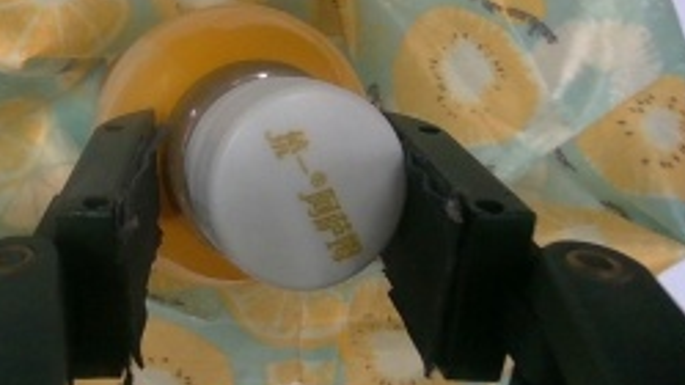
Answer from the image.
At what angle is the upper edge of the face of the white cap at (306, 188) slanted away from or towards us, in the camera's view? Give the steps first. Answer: Normal (right, down, forward): x=0.35, y=0.12, z=-0.93
Result: towards by 7°
